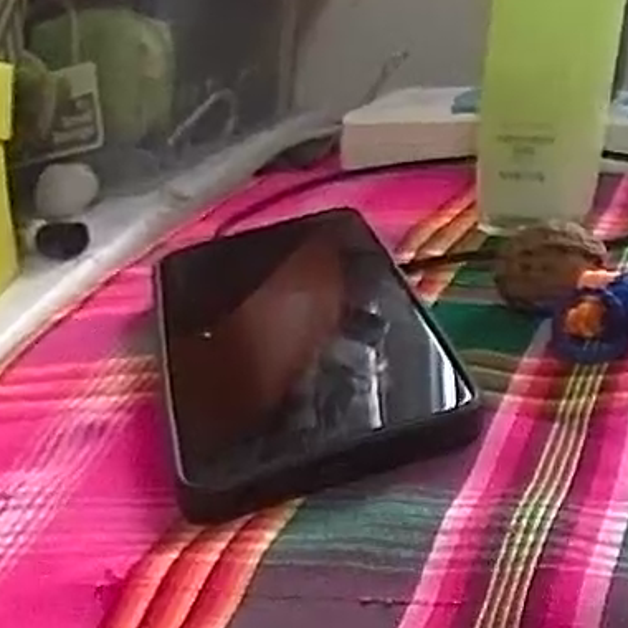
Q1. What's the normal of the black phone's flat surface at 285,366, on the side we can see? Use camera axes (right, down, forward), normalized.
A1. x=-0.12, y=-0.90, z=-0.43

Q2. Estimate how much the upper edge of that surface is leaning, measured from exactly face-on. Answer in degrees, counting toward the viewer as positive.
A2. -62

